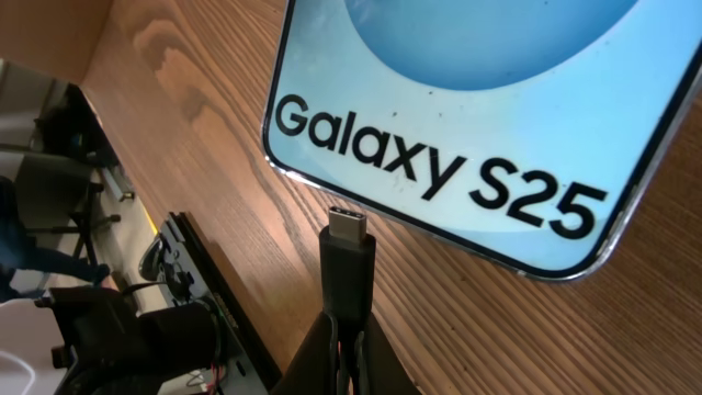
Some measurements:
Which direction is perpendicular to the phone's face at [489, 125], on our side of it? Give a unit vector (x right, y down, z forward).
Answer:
[-0.46, 0.13, -0.88]
